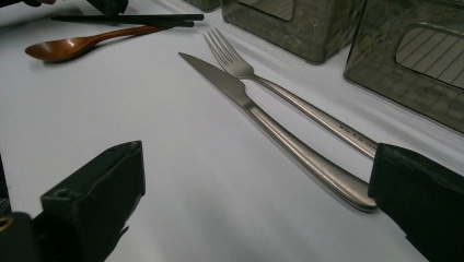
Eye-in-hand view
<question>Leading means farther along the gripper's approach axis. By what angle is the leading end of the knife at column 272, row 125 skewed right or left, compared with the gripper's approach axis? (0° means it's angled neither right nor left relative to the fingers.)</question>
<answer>left by 38 degrees</answer>
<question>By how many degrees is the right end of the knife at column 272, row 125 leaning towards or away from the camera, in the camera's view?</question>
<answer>towards the camera by 37 degrees</answer>
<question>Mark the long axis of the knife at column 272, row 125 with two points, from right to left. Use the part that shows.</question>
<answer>column 372, row 212 and column 183, row 48</answer>
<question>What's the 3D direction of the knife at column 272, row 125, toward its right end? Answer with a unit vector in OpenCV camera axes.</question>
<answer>x=0.57, y=0.59, z=-0.57</answer>
